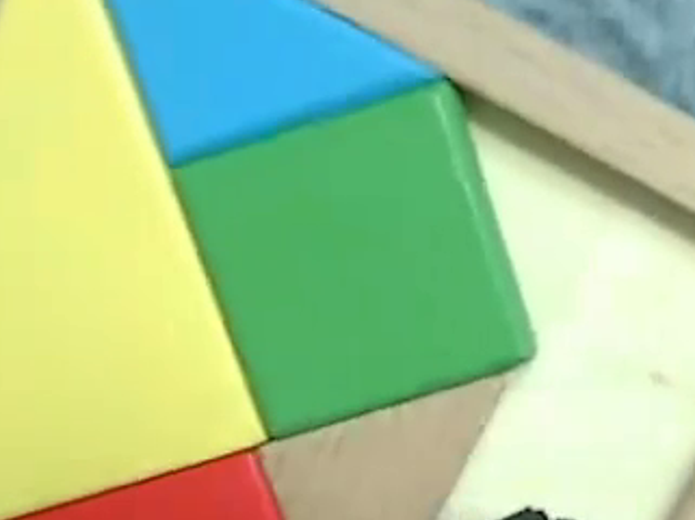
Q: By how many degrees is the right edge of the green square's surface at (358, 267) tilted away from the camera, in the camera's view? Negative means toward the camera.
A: -17
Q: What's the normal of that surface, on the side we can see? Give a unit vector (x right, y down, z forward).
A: x=-0.29, y=0.08, z=-0.95
